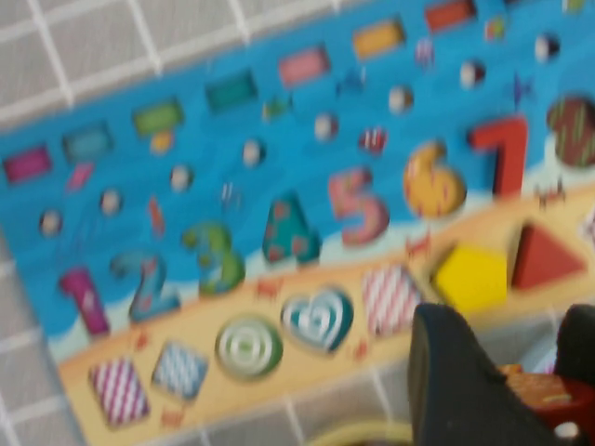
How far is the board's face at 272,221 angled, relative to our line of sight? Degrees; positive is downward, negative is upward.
-1

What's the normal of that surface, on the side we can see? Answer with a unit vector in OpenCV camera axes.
(-0.09, -0.01, -1.00)

